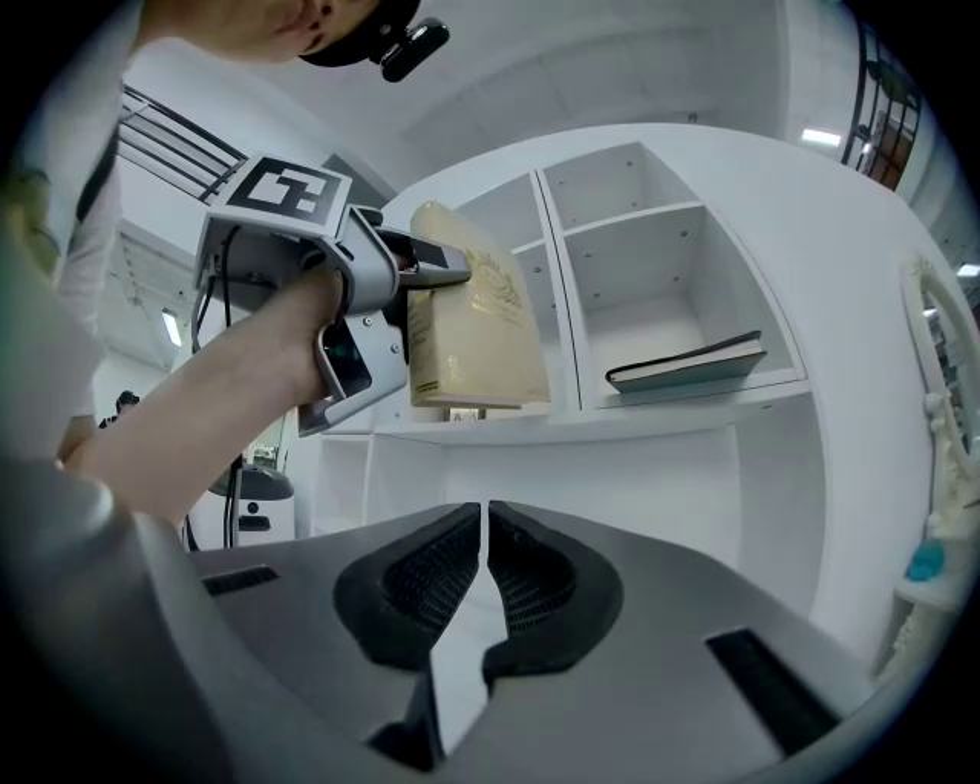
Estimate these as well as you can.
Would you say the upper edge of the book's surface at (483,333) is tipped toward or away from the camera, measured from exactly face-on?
away from the camera

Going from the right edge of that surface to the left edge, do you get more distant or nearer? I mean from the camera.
nearer

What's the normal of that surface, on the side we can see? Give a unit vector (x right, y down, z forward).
(0.72, -0.19, -0.67)

